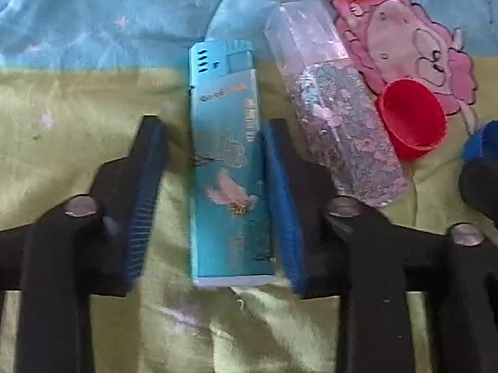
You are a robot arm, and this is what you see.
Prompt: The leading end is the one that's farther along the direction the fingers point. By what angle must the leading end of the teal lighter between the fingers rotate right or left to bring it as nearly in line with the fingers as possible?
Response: Turn it right by 2°.

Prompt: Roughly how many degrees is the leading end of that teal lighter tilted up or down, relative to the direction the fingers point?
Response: Up by 35°.

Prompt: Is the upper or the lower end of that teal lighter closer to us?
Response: Lower.

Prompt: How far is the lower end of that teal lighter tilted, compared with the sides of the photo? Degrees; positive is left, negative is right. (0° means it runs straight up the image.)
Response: -3

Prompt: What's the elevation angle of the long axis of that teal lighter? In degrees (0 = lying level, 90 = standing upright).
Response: 1°.

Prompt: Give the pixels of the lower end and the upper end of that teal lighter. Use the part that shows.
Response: (233, 286) and (220, 40)

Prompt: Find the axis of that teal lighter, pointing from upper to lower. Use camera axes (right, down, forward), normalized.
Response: (0.07, 0.96, -0.27)

